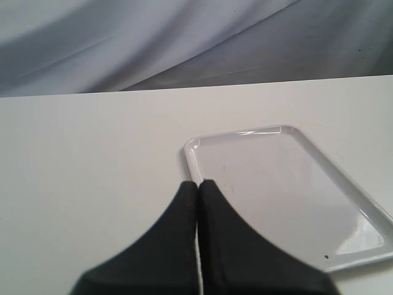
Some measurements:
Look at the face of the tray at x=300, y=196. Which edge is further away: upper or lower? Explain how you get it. Normal (right, down, forward): (-0.04, -0.82, -0.57)
Result: Upper
